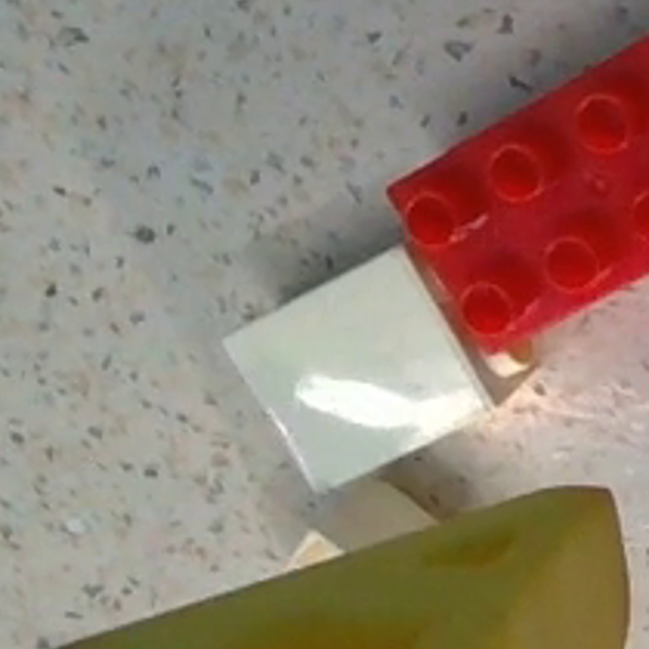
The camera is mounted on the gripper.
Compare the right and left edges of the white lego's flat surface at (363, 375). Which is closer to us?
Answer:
right
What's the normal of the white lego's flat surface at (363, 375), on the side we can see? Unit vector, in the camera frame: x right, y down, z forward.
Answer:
(-0.52, 0.34, -0.78)
